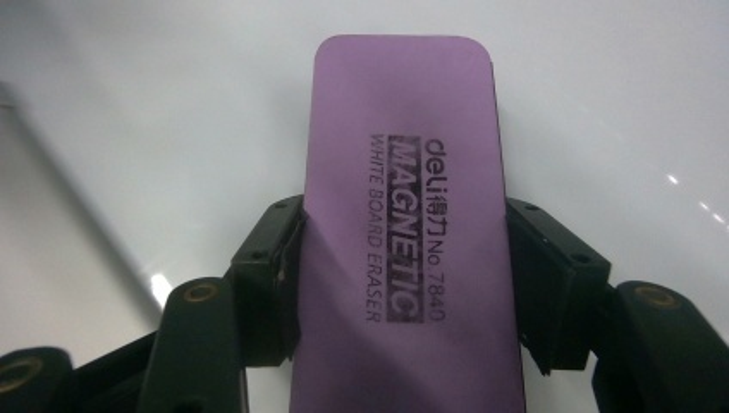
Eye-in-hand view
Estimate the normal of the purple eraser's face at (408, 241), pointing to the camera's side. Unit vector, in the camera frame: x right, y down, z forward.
[-0.02, -0.28, -0.96]
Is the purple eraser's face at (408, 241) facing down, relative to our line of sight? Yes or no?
No
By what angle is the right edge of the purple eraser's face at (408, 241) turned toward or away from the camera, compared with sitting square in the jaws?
Toward by 1 degree
